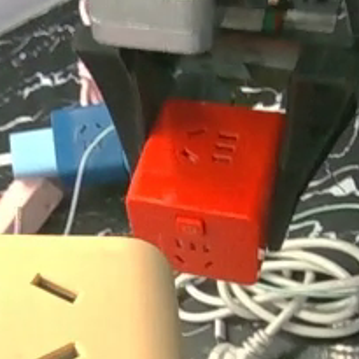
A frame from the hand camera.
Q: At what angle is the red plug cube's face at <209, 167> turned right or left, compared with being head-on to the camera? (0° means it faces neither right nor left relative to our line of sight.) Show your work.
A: Normal (right, down, forward): (-0.05, -0.56, -0.83)
Result: Left by 1 deg.
